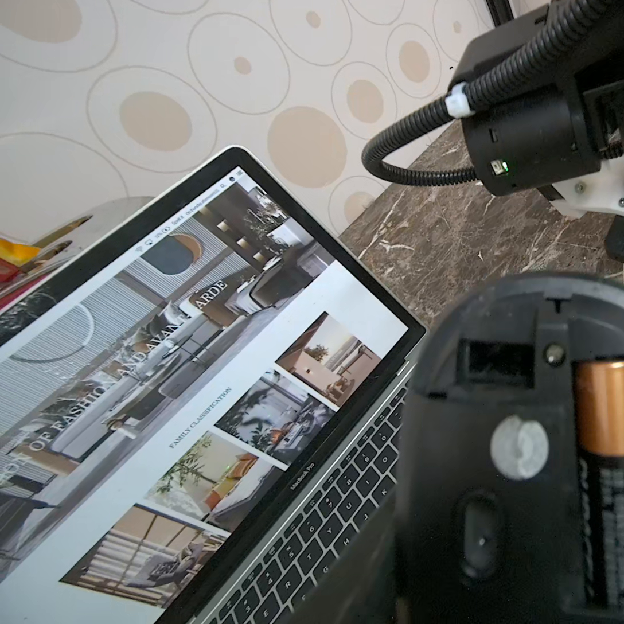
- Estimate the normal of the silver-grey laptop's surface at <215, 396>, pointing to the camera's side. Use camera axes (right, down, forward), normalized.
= (0.16, 0.19, -0.97)
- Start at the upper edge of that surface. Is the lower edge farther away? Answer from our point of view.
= yep
